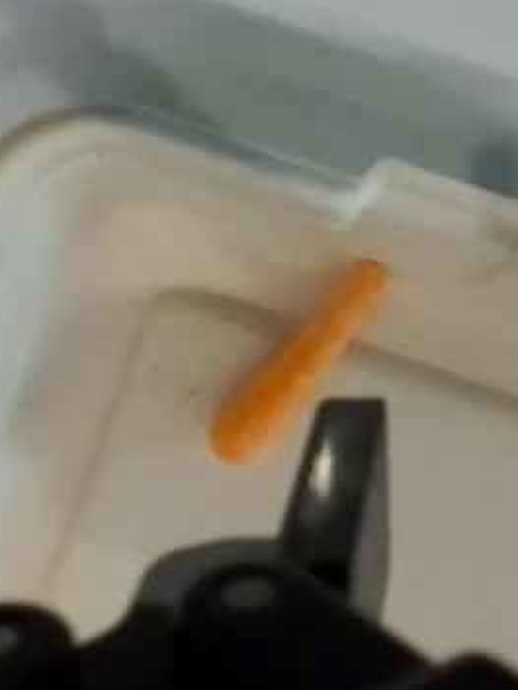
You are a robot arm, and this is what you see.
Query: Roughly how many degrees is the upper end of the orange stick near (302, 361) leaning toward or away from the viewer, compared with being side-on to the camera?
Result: toward the viewer by 10 deg
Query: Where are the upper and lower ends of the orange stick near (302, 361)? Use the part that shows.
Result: (384, 266) and (219, 458)
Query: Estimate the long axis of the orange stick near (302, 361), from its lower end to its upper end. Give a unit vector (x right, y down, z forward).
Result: (0.64, -0.75, -0.18)
